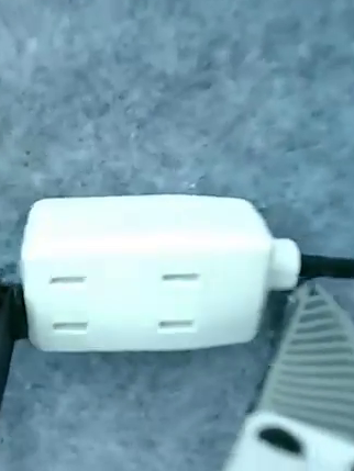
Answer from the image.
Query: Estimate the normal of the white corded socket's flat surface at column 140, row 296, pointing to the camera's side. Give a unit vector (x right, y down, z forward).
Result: [0.15, 0.42, -0.90]
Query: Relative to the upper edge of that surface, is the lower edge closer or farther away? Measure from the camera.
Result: farther away
